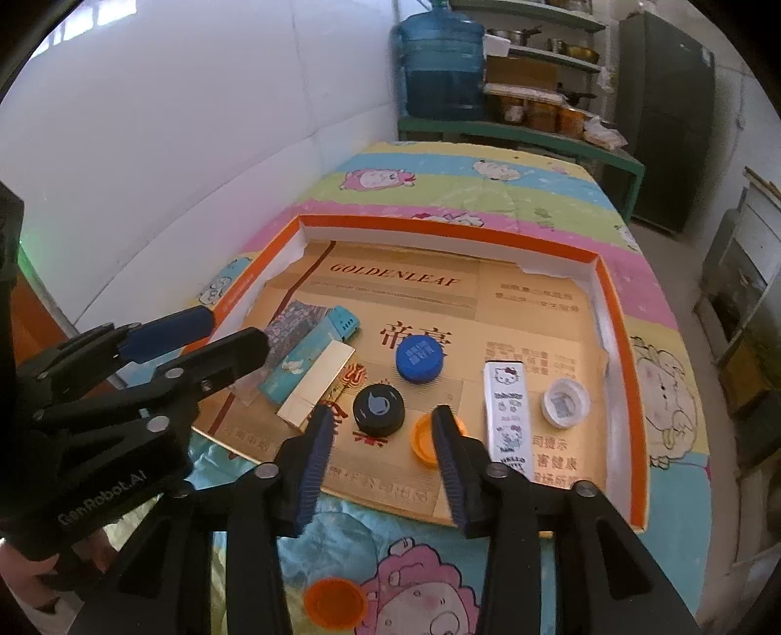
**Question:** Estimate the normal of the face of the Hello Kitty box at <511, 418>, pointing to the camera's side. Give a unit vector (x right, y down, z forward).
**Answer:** x=-0.14, y=-0.66, z=-0.74

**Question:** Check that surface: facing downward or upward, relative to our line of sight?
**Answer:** Up.

